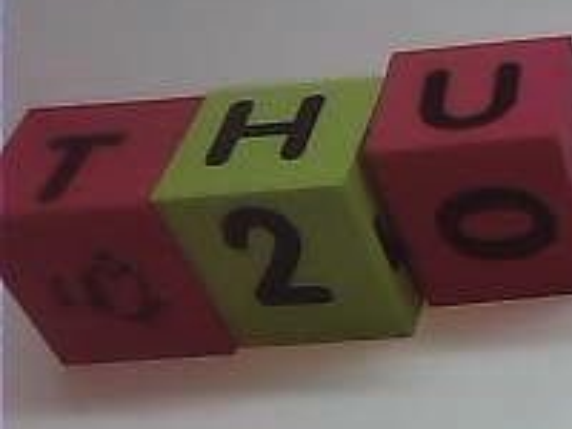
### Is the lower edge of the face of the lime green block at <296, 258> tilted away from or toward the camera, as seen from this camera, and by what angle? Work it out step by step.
Normal (right, down, forward): (-0.23, 0.59, -0.77)
Result: 39° away.

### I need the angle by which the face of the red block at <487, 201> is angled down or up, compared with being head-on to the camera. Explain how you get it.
Normal (right, down, forward): (-0.22, 0.60, -0.77)
Result: 36° down.

